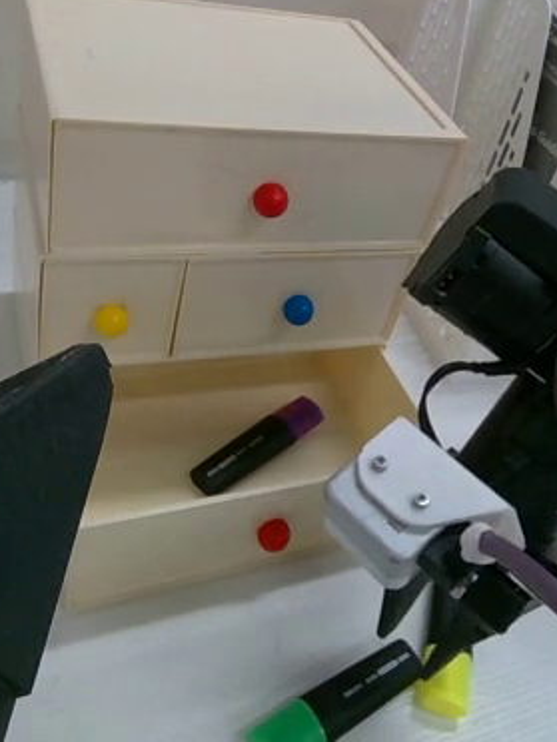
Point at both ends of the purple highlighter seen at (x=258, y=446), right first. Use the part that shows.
(x=317, y=404) and (x=197, y=488)
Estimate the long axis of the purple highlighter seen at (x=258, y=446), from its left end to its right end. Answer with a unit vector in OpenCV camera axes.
(0.72, -0.45, 0.52)
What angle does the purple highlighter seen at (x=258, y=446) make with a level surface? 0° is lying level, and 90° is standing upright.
7°
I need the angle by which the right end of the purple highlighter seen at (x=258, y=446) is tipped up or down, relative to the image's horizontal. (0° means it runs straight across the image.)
35° up
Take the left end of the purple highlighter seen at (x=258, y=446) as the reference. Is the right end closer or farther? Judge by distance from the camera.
farther
